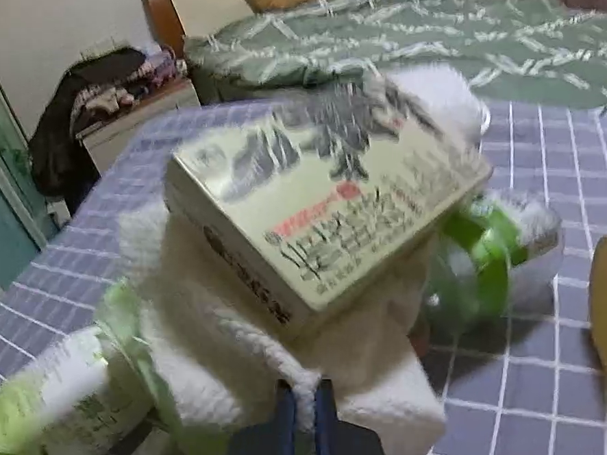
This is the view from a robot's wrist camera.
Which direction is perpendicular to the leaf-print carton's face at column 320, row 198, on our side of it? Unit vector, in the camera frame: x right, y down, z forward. [0.24, -0.55, -0.80]
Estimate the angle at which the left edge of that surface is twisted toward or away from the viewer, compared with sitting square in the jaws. toward the viewer by 13 degrees
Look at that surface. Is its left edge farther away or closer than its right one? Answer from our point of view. closer
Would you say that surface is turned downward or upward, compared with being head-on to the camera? upward
